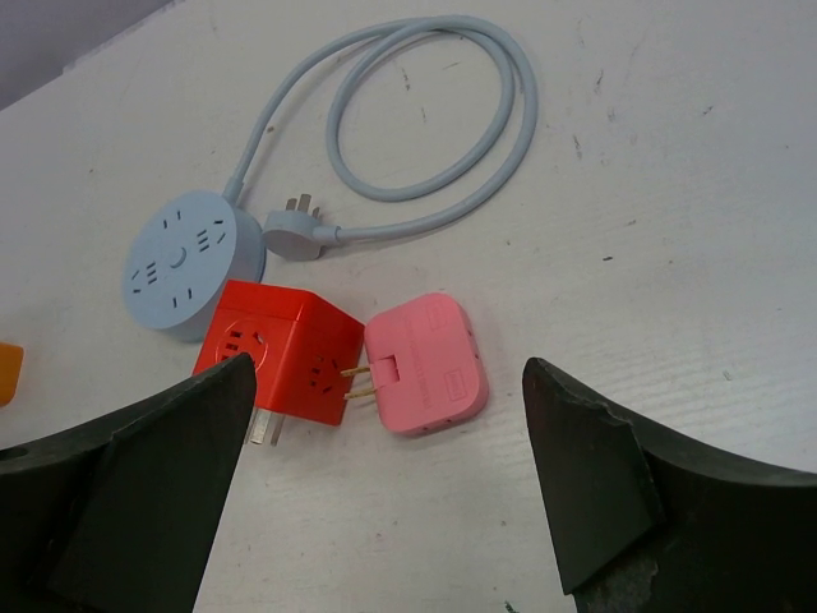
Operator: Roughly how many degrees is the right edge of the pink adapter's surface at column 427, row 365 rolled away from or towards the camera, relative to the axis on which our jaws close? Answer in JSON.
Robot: {"direction": "towards", "degrees": 24}
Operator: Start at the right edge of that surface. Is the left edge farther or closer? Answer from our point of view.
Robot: Farther
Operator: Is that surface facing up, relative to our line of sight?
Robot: Yes
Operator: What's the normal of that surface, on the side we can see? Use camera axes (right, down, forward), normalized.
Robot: x=-0.40, y=-0.32, z=-0.86
